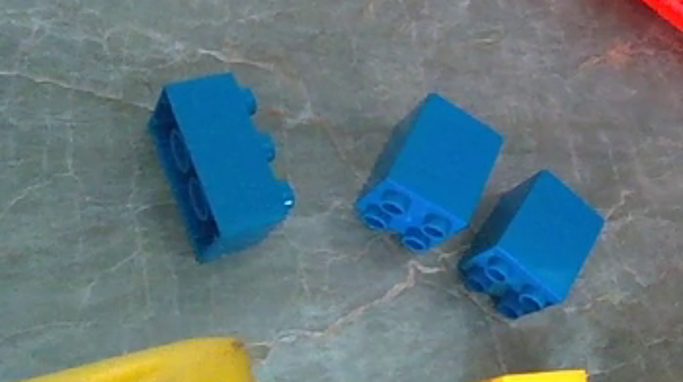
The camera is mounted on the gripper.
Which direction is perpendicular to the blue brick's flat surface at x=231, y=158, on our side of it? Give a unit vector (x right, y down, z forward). x=0.31, y=-0.29, z=-0.91
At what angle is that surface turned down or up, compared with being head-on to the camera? 19° up
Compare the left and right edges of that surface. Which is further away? Right
